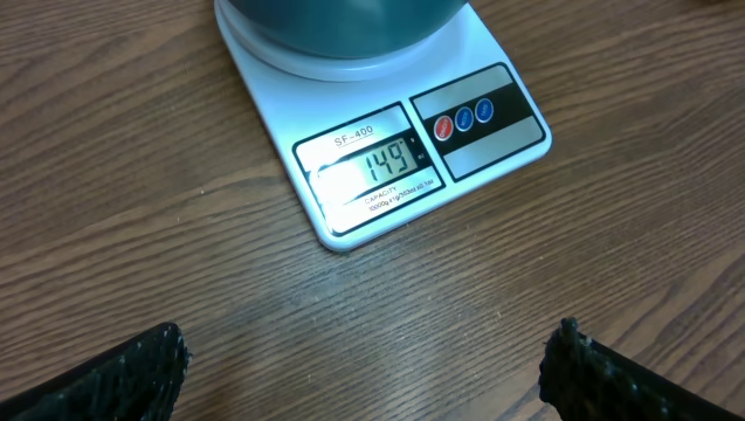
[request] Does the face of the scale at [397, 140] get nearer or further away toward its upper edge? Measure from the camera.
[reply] Further away
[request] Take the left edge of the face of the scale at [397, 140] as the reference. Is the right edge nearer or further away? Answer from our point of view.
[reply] Further away
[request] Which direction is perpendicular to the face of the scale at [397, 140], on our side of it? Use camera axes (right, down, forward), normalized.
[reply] [0.13, -0.23, -0.96]
